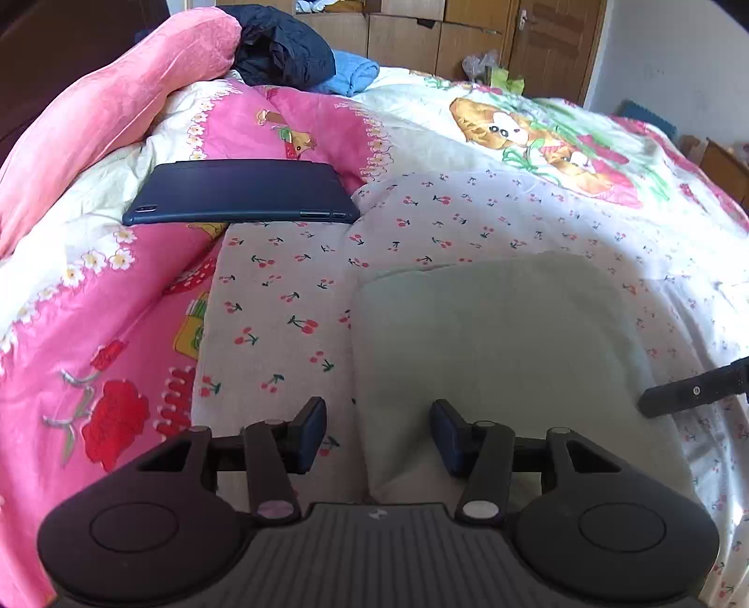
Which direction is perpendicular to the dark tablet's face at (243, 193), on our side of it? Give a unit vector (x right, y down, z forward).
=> (0.22, -0.73, -0.65)
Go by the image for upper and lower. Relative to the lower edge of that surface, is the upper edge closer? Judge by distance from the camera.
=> no
